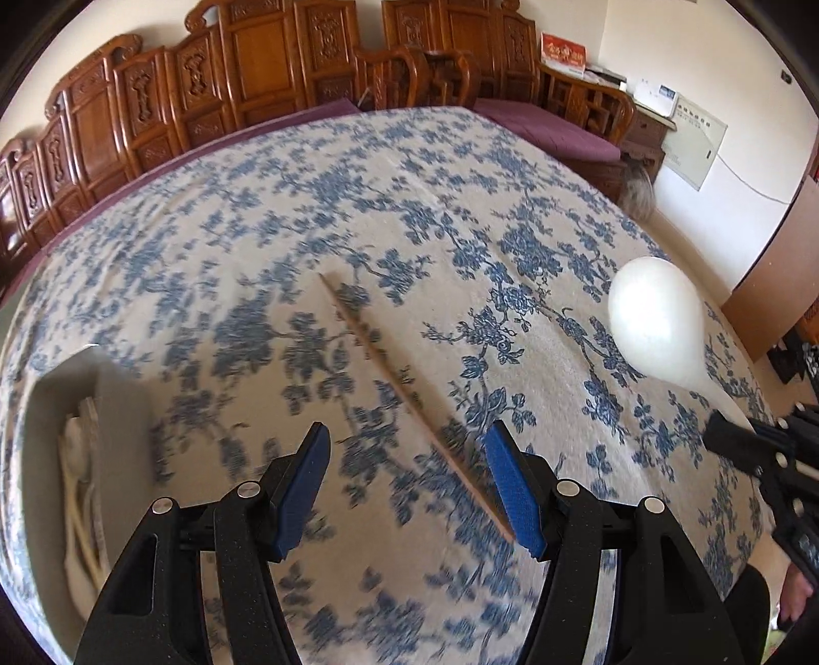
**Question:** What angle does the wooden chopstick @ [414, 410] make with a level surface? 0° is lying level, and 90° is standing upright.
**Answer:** 0 degrees

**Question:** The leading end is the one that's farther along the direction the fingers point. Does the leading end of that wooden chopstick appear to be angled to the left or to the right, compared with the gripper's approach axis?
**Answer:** Left

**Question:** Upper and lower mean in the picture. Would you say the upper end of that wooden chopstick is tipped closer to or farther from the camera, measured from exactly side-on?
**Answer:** Farther

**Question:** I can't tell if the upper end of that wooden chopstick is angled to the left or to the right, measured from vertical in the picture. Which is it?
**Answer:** Left

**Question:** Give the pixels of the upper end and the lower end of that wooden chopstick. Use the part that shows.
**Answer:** [318, 274] and [514, 541]

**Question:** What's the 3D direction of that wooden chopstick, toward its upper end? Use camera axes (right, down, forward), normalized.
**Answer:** x=-0.56, y=-0.68, z=0.47

